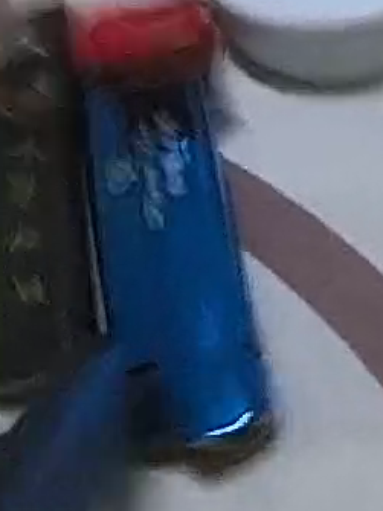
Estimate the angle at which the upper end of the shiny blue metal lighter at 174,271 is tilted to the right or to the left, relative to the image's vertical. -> to the left by 12 degrees
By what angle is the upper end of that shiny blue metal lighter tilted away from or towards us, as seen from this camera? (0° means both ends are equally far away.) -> away from us by 34 degrees
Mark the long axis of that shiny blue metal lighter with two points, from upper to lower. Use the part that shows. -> 136,77 and 220,462
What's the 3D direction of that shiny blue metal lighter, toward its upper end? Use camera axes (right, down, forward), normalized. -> x=-0.18, y=-0.81, z=0.55
